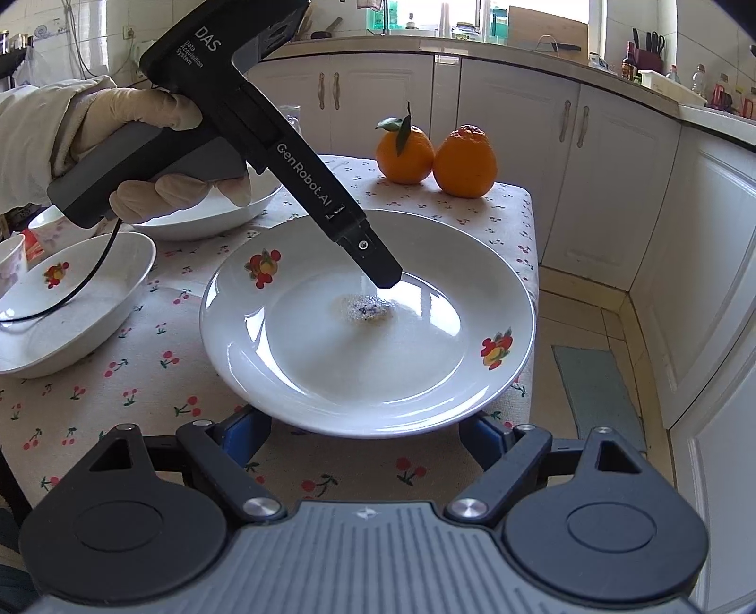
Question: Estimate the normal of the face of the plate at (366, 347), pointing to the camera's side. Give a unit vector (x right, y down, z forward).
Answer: [0.04, -0.73, -0.68]

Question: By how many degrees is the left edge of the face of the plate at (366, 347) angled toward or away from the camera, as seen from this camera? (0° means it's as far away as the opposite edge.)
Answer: Toward the camera by 2°.

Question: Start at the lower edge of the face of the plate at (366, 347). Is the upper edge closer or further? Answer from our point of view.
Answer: Further.

